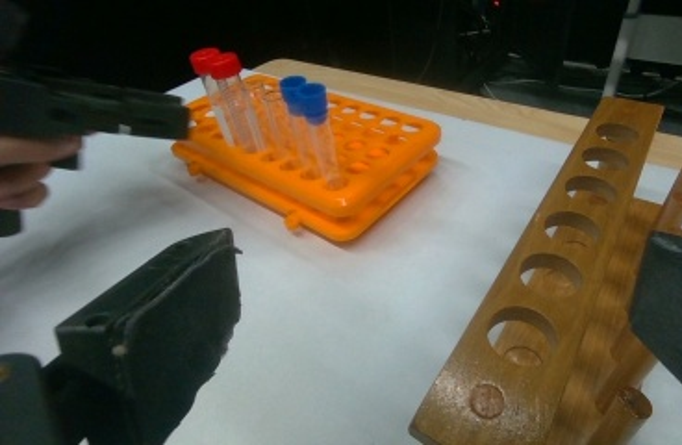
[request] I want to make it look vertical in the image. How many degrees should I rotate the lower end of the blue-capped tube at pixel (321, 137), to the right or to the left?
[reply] turn it 13 degrees left
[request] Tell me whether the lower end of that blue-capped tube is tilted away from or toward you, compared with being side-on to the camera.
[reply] away
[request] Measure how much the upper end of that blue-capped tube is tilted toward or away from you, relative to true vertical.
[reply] 8 degrees toward
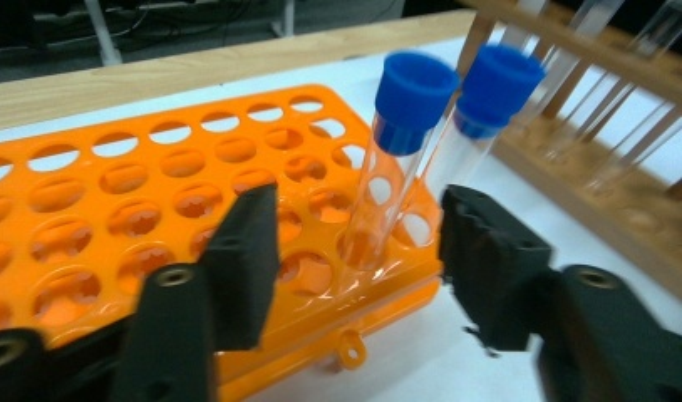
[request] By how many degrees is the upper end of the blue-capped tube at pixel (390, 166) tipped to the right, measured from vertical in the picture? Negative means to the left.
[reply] 17
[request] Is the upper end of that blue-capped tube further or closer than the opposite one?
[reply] closer
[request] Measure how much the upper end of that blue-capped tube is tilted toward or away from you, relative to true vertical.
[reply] 1 degree toward
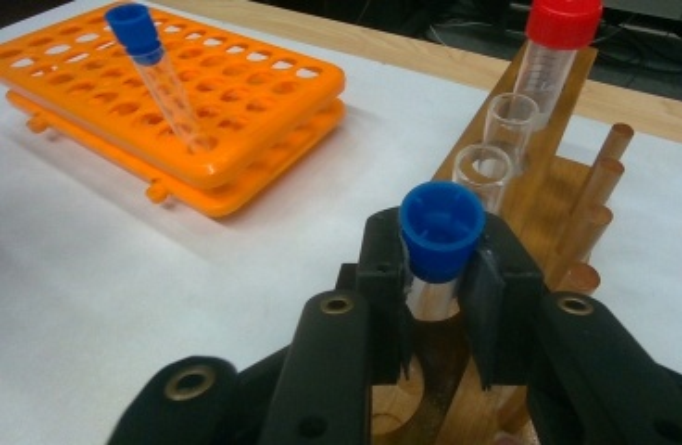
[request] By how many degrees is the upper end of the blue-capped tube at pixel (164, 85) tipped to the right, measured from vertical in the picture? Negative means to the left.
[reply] -28
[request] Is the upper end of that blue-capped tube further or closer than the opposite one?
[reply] closer
